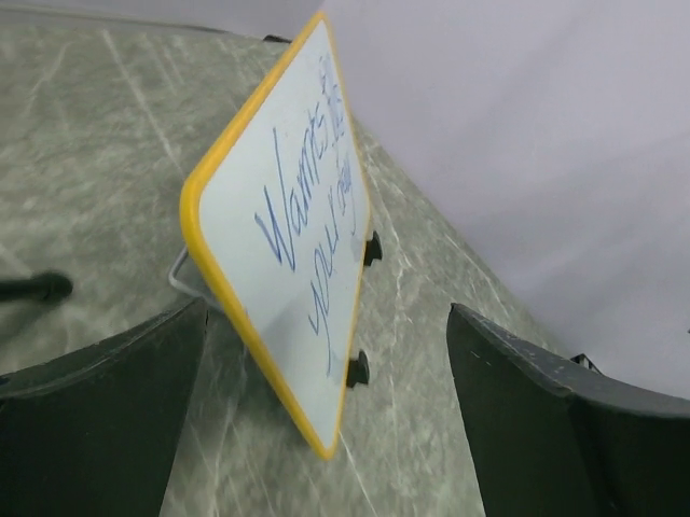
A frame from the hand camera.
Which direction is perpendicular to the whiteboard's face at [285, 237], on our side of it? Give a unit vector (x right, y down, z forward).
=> x=0.96, y=-0.09, z=-0.25
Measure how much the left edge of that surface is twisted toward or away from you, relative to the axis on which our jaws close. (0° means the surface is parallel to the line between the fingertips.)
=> toward by 75°
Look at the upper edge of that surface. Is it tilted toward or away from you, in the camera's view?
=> away
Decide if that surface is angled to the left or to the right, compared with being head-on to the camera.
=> right
